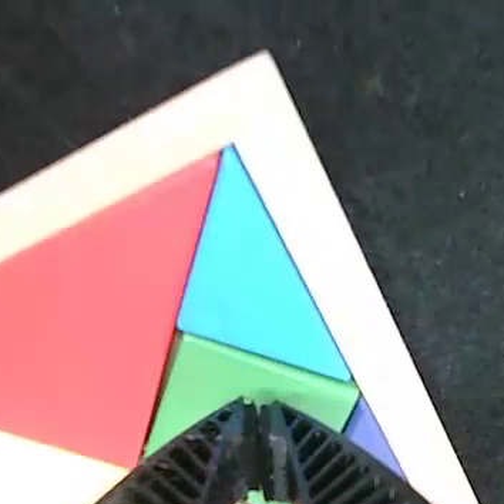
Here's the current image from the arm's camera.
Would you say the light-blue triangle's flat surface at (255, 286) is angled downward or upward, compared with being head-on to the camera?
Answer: Down.
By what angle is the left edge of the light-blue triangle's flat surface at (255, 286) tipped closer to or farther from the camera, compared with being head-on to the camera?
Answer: Farther by 4 deg.
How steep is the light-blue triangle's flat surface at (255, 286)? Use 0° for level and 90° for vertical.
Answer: 1 deg.
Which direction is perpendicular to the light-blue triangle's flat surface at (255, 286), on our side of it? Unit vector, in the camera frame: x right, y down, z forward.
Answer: x=-0.07, y=0.35, z=-0.93
